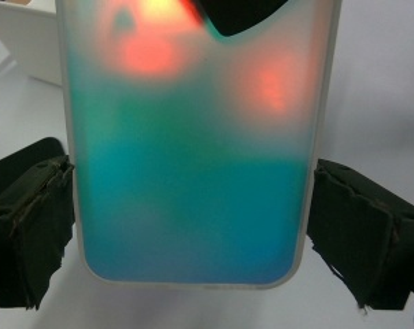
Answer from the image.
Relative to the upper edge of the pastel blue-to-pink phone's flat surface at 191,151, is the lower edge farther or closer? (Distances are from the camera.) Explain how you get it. Normal (right, down, forward): [0.08, 0.23, -0.97]
Result: Farther.
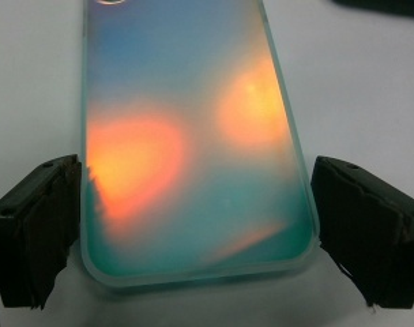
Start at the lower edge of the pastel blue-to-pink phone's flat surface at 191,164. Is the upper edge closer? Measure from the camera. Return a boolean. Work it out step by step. Normal (right, down, forward): [0.10, -0.32, -0.94]
Result: False
